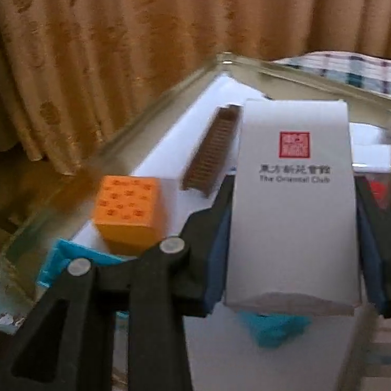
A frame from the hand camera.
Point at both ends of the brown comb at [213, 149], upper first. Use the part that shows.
[233, 103] and [194, 195]
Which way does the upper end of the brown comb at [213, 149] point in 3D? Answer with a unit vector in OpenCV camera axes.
x=0.32, y=-0.78, z=0.54
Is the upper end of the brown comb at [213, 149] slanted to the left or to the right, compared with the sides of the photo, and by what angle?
to the right by 23 degrees
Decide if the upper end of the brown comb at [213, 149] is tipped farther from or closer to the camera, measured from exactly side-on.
farther from the camera
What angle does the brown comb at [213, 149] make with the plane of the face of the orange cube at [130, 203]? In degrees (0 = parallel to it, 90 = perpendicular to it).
2 degrees
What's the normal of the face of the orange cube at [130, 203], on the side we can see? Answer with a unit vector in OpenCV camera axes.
x=-0.07, y=-0.61, z=-0.79
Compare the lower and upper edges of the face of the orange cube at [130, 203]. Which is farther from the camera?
the upper edge
